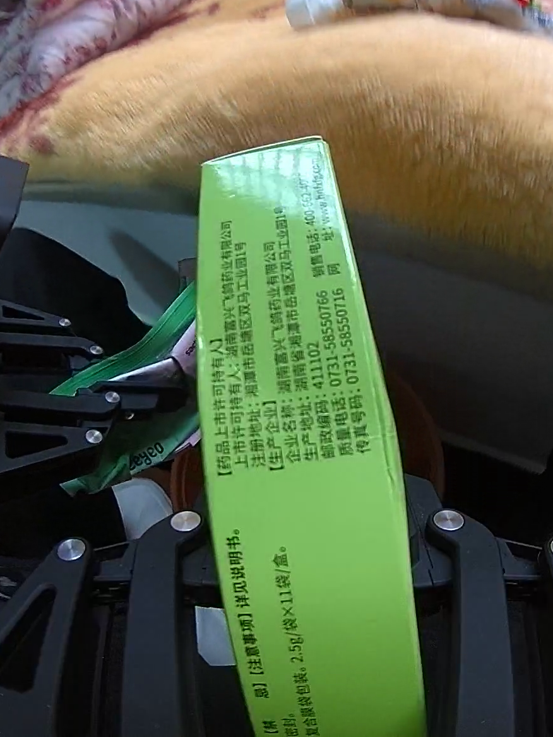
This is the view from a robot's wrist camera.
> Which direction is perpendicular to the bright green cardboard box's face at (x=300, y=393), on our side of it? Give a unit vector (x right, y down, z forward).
[-0.19, -0.25, -0.95]
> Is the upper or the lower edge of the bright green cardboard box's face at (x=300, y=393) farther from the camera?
Upper
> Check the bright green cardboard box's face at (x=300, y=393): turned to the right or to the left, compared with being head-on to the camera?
Left
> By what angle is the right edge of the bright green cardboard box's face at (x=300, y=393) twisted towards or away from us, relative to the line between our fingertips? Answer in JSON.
{"direction": "towards", "degrees": 5}
